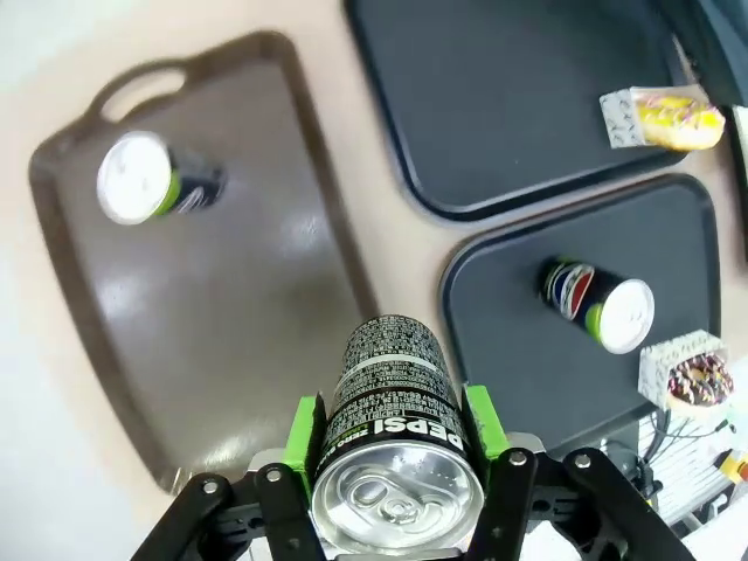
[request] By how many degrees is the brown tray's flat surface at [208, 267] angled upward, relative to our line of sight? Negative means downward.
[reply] -11
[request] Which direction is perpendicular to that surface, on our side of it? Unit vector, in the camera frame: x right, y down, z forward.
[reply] [0.06, 0.22, -0.97]
